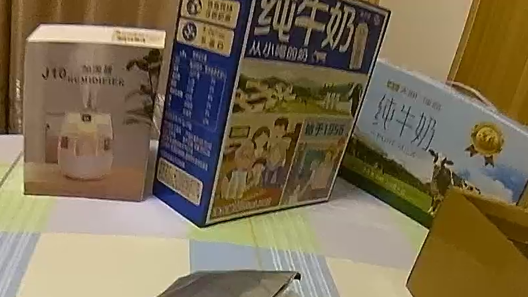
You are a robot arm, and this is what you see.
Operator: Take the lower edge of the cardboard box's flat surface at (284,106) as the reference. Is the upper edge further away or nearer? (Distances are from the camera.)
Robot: Nearer
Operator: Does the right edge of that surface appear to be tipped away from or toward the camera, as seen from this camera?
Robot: Away
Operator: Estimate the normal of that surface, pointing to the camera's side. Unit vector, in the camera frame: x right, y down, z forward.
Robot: [0.68, 0.38, -0.62]
